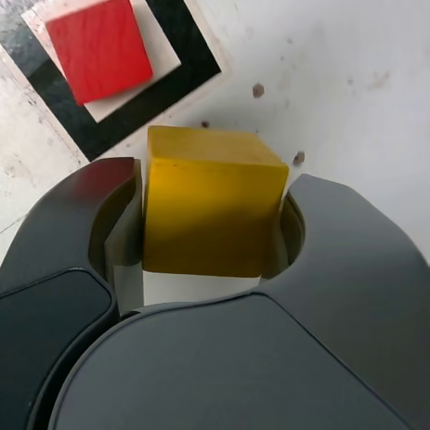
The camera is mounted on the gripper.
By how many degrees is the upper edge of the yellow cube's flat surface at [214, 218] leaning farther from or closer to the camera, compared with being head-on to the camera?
25° closer to the camera

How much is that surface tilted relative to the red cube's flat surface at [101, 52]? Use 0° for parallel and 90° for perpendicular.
11°

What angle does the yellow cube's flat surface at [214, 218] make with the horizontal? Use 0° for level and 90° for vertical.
10°

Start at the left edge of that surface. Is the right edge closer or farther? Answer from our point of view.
farther

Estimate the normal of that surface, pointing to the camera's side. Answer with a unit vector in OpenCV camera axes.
(0.14, 0.40, -0.91)

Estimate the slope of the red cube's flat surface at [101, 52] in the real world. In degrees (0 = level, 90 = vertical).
2°

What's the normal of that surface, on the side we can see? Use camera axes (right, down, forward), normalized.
(0.32, 0.34, -0.88)

